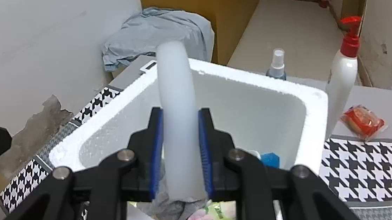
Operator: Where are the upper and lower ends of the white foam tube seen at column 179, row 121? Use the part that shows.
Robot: column 173, row 41 and column 186, row 201
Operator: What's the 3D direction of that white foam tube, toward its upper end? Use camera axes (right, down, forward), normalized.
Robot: x=-0.10, y=-0.99, z=0.14
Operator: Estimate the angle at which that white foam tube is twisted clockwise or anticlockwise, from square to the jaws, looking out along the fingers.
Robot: 6° anticlockwise.
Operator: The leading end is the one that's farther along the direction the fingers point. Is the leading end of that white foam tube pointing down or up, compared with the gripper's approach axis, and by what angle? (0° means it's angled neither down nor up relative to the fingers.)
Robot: 53° up.
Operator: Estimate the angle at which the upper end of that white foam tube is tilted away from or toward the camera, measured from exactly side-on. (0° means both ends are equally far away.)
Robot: 6° away.
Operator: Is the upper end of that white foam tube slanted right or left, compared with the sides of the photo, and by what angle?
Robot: 5° left.
